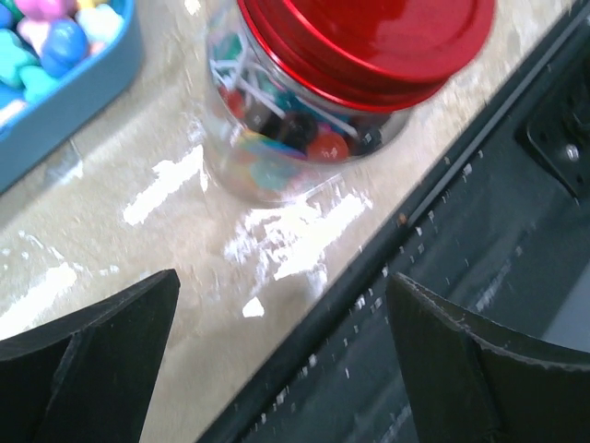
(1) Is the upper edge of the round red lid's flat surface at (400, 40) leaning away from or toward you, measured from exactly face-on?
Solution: away
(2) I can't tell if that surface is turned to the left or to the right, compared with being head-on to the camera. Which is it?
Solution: right
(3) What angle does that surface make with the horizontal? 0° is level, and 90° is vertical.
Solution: 2 deg
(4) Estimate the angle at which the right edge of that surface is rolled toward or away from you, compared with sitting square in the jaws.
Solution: away by 13 deg
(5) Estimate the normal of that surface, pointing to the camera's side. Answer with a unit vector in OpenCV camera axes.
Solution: (0.22, -0.11, -0.97)
